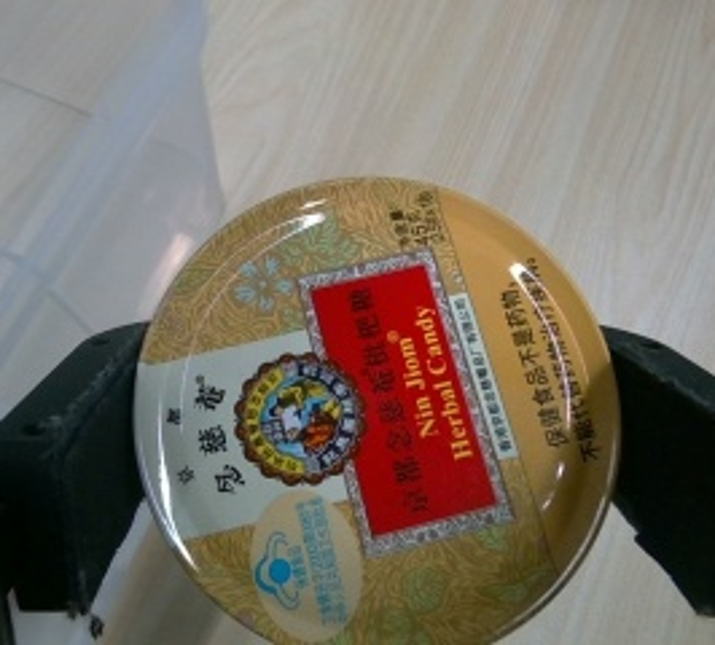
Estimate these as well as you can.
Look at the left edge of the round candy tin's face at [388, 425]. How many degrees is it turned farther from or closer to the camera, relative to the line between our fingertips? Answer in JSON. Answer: {"direction": "closer", "degrees": 1}
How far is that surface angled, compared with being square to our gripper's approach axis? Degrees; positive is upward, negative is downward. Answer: 28
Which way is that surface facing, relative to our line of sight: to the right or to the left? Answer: Right
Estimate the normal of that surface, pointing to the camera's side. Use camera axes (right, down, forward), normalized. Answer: [0.09, -0.18, -0.98]
